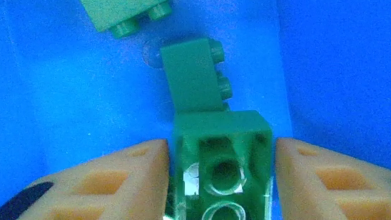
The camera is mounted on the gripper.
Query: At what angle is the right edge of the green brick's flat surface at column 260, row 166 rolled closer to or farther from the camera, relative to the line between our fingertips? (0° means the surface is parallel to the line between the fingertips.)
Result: 6 degrees farther
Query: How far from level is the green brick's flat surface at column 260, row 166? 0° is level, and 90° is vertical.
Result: 4 degrees
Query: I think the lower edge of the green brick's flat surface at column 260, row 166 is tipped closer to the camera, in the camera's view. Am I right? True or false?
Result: False
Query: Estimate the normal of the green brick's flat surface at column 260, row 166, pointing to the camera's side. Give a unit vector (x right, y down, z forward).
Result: (0.02, 0.31, -0.95)
